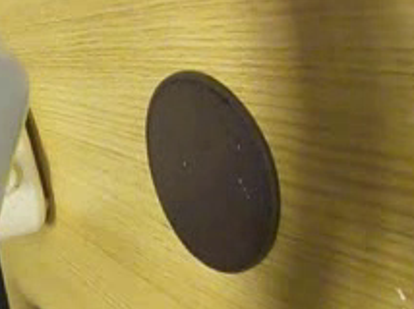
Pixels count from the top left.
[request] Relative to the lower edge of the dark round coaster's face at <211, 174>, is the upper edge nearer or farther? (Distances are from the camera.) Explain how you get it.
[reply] Normal (right, down, forward): [-0.79, 0.23, -0.57]
Result: Nearer.
